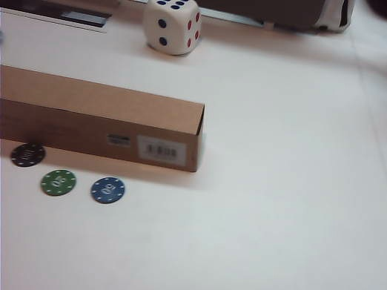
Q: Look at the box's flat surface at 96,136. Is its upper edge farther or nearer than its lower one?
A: Nearer.
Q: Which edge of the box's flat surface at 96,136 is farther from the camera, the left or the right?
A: The left edge.
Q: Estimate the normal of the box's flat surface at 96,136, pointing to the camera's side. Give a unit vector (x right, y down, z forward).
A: x=-0.19, y=0.65, z=-0.74
